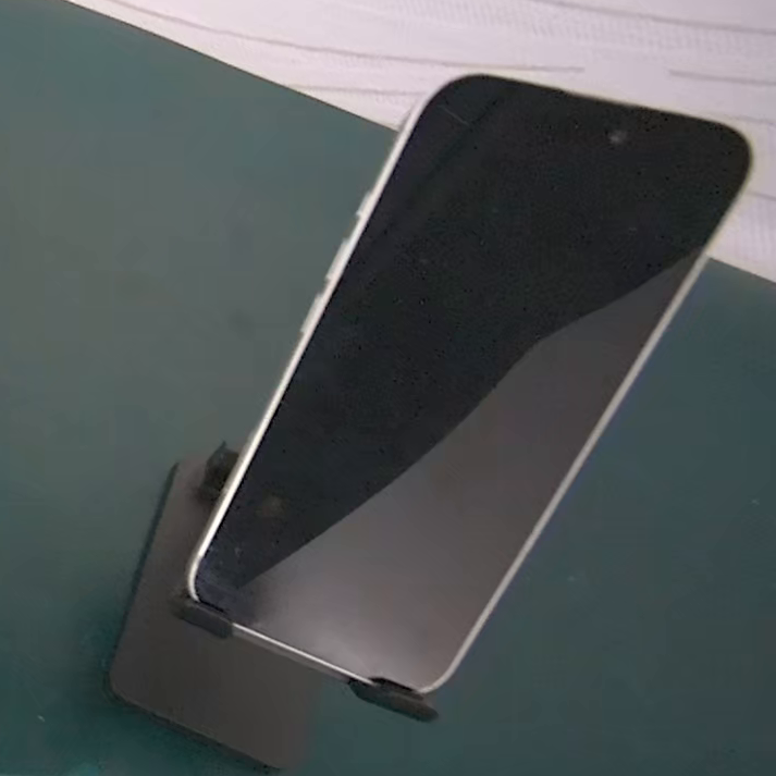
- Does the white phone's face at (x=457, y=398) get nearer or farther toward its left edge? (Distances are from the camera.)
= nearer
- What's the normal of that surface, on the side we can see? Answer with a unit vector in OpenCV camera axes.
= x=0.30, y=-0.01, z=-0.95
